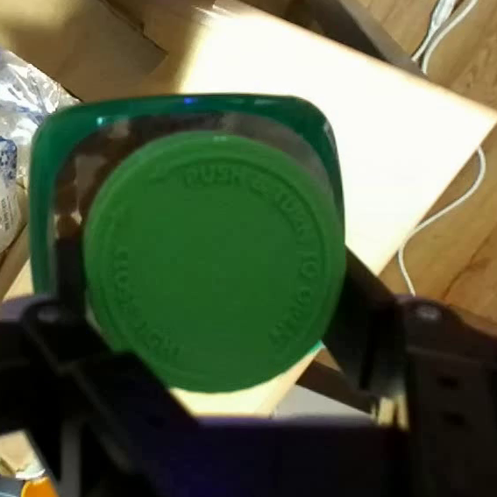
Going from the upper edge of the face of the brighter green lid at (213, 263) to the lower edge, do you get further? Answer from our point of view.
yes

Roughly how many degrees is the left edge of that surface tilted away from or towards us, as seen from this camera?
12° towards

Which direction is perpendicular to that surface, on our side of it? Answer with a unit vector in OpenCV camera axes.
(0.26, 0.23, -0.94)

